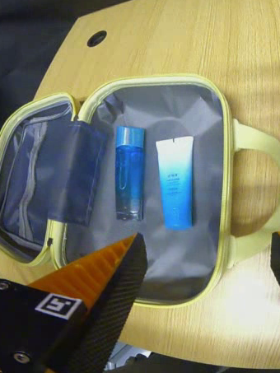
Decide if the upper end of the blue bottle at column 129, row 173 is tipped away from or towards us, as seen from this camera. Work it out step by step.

Ends: upper column 129, row 126; lower column 131, row 221
Axis, lower to upper (right, down, forward): x=-0.03, y=-0.97, z=0.24
Result: away from us

